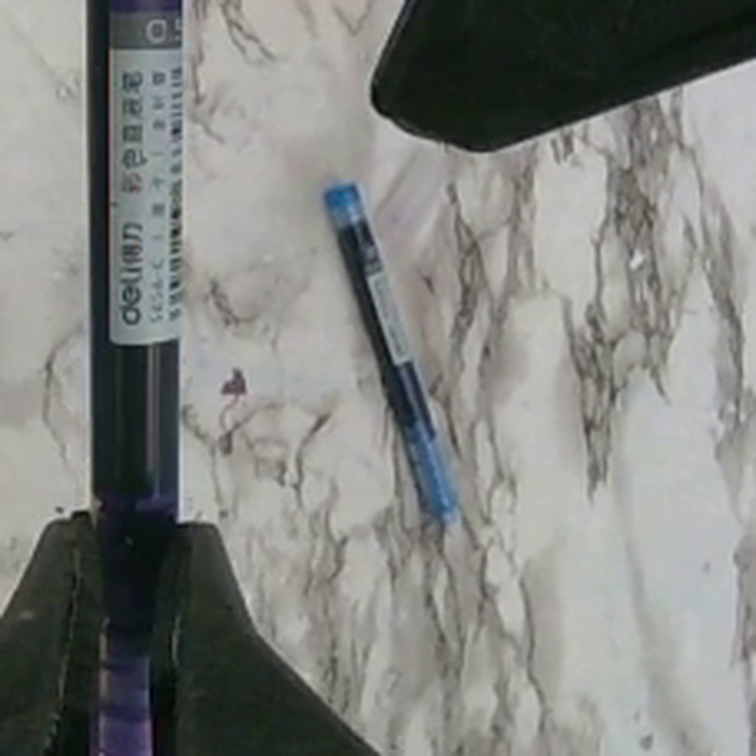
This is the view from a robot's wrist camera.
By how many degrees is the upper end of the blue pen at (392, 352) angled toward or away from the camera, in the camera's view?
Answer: 18° toward.
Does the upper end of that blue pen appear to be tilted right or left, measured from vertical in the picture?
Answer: Left.
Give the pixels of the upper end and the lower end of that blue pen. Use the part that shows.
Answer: (338, 184) and (447, 521)
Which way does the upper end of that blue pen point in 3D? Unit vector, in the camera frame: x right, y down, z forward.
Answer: (-0.29, -0.90, -0.32)
